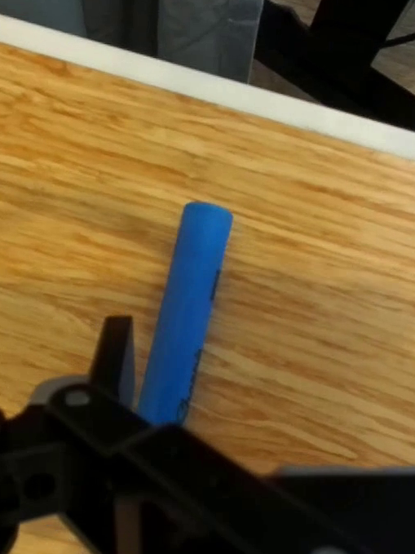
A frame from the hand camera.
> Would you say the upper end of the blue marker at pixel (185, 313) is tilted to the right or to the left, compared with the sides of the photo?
To the right
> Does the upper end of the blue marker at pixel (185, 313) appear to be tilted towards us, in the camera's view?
No
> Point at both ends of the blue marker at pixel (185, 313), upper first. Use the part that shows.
(210, 204) and (159, 425)
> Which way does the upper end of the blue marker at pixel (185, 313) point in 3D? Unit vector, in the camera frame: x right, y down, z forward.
(0.22, -0.95, 0.21)
